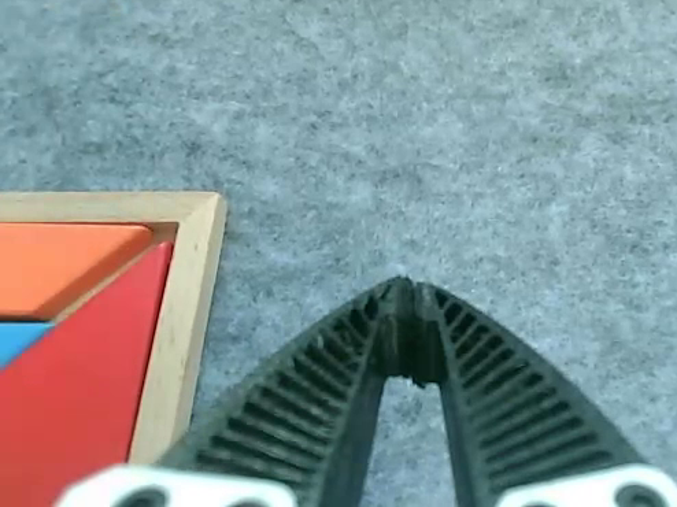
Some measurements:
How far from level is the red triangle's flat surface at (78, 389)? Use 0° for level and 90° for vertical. 2 deg.
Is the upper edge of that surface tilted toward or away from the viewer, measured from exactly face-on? Away.
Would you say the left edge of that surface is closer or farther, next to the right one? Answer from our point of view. Farther.
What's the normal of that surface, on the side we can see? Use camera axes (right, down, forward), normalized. [-0.16, -0.32, -0.93]
